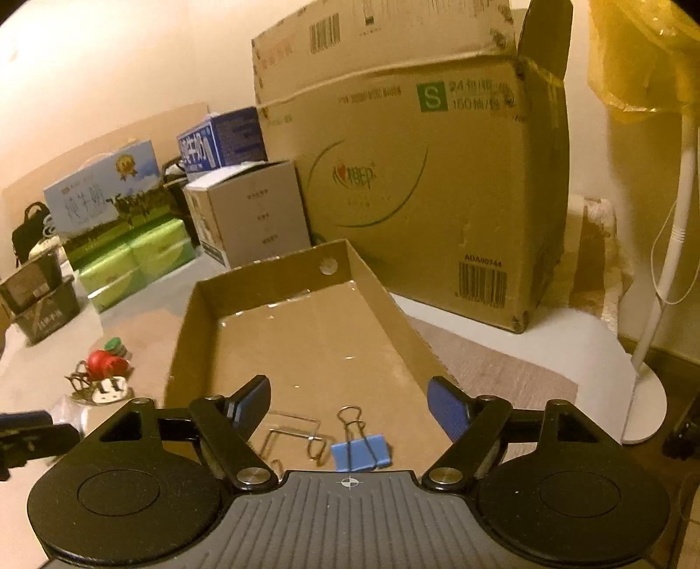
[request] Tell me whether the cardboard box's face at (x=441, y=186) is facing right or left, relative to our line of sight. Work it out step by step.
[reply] Normal (right, down, forward): [-0.68, 0.46, -0.57]
Result: left
